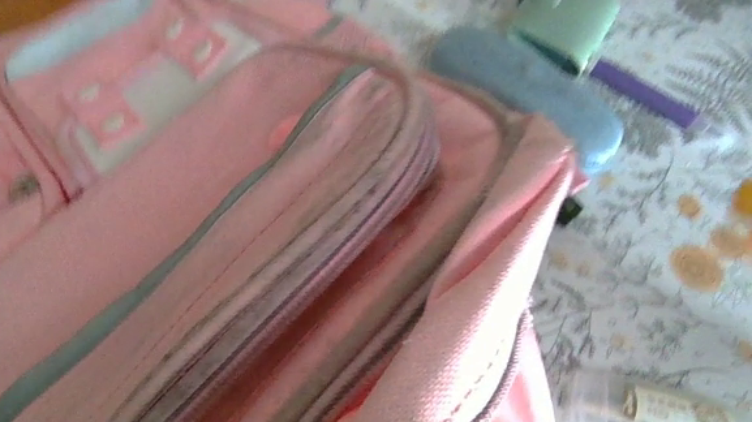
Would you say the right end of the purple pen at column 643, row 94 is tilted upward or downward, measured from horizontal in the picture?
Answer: Downward
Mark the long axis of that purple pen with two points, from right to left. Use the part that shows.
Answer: column 695, row 123 and column 594, row 65
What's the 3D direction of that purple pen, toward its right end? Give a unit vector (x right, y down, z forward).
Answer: [0.83, 0.54, -0.17]
